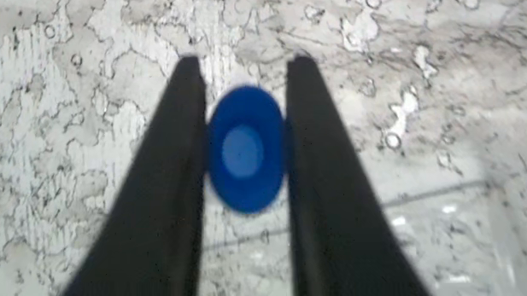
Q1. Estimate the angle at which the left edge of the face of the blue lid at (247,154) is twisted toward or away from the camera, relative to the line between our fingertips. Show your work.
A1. Normal (right, down, forward): [-0.08, -0.04, -1.00]
Line between the fingertips: [1.00, -0.01, 0.03]
Result: away by 6°

